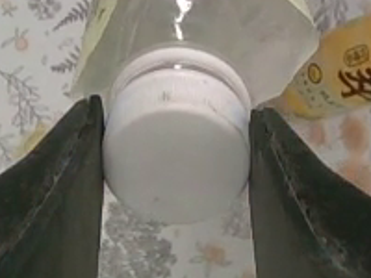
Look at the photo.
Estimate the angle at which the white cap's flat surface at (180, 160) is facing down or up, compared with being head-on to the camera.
down by 41°
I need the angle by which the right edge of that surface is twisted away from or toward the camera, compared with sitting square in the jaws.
away by 1°
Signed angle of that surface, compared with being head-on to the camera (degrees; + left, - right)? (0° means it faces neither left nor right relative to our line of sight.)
-1
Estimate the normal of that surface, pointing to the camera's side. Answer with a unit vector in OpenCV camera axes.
[0.01, 0.63, -0.78]
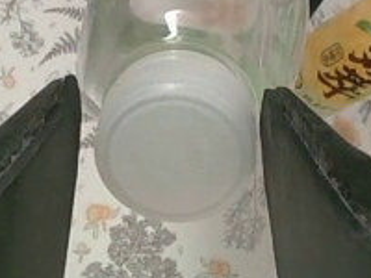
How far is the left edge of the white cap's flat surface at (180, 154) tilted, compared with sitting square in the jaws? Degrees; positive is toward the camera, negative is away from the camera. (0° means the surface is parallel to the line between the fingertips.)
0
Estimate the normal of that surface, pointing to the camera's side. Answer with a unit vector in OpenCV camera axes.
[0.01, 0.49, -0.87]
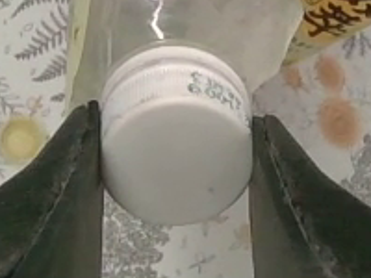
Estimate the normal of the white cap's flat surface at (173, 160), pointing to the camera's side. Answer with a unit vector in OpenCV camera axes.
[0.10, 0.53, -0.84]
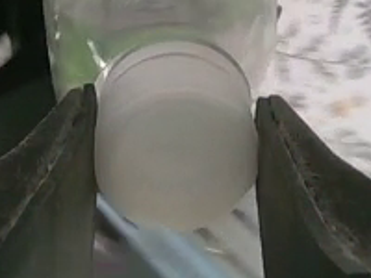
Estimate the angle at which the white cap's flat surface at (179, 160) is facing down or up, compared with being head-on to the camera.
down by 22°
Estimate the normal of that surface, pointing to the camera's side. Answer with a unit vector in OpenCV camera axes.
[0.10, 0.35, -0.93]
